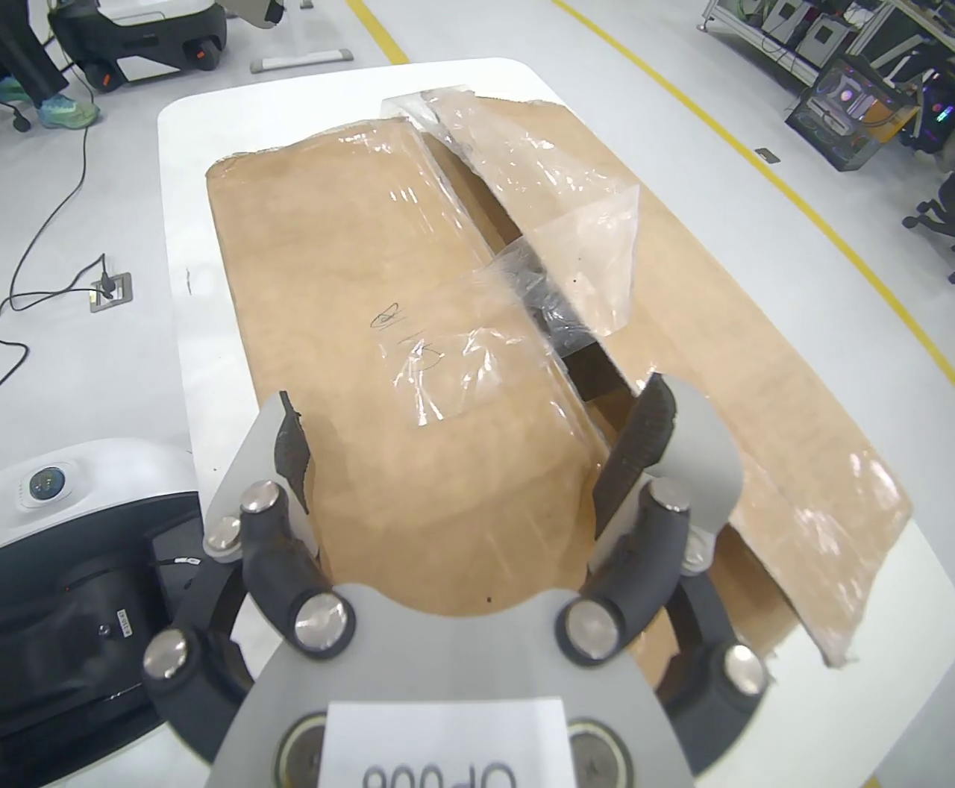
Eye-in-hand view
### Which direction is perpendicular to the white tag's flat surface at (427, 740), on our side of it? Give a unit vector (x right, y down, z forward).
[0.03, -0.80, -0.60]

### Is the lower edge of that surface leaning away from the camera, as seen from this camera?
No

